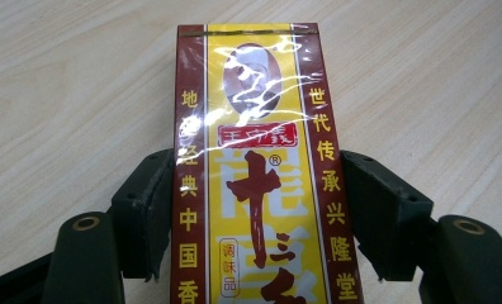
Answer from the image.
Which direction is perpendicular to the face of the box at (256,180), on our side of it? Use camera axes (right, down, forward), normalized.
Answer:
x=0.09, y=-0.30, z=-0.95
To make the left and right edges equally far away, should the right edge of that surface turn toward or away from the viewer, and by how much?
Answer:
turn it toward the viewer by 6 degrees
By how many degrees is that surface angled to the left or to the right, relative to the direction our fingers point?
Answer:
right by 2 degrees
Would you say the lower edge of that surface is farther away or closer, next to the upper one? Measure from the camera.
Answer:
closer
